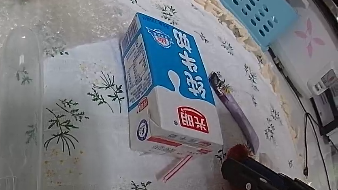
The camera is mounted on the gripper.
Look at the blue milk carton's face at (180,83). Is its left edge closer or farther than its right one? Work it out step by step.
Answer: Normal (right, down, forward): (0.60, -0.49, -0.63)
Result: Closer.
